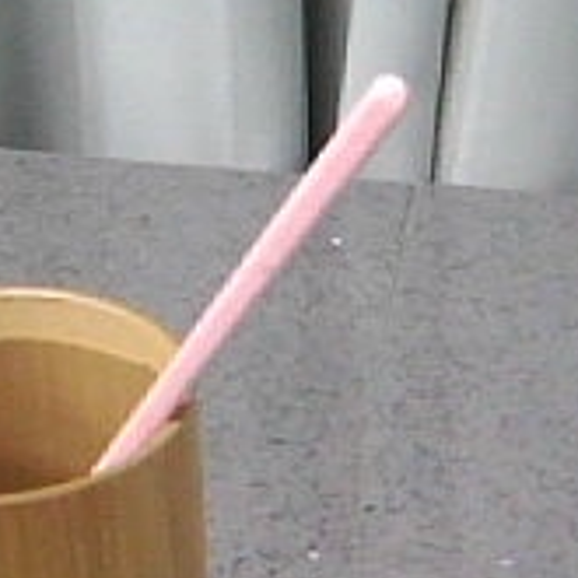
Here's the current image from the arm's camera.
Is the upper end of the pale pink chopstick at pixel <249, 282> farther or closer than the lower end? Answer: closer
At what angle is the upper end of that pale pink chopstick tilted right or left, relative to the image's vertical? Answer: right by 37°
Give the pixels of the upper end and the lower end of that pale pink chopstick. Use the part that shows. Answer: <400, 80> and <100, 480>
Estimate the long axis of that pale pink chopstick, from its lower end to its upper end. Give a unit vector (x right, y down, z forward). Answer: [0.51, -0.66, -0.55]
